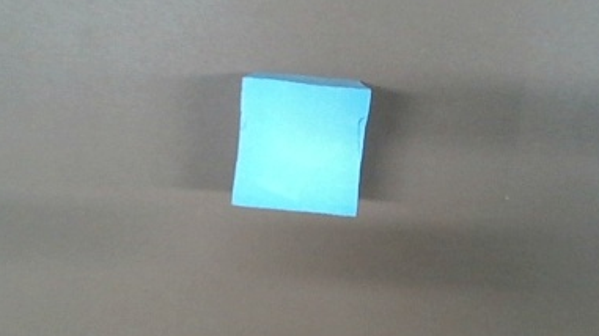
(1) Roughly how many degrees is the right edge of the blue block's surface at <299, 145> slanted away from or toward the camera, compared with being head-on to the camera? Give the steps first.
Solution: Normal (right, down, forward): [0.01, 0.15, -0.99]
Result: 0°
